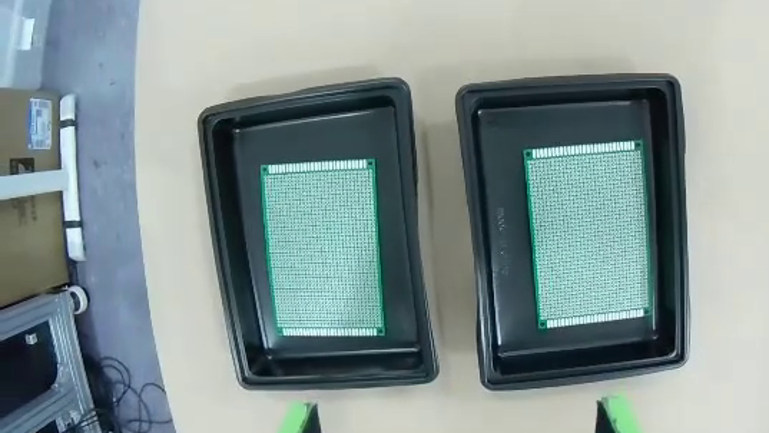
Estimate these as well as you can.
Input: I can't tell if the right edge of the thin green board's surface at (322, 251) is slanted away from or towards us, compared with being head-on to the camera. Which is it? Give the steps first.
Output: Normal (right, down, forward): [-0.18, 0.13, -0.98]
Result: towards us
